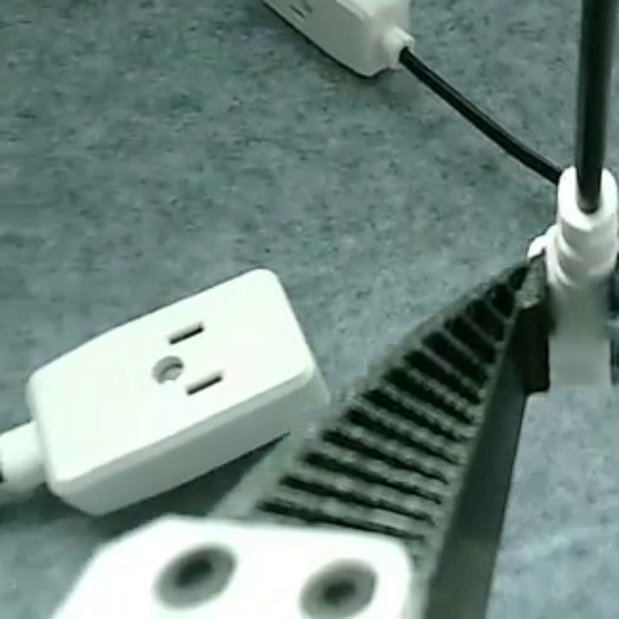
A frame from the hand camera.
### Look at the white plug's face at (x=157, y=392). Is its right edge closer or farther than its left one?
Closer

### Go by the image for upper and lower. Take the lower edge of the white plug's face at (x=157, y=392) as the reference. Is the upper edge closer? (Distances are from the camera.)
No

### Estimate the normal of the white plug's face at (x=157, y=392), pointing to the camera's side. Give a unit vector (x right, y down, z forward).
x=-0.19, y=-0.46, z=-0.87

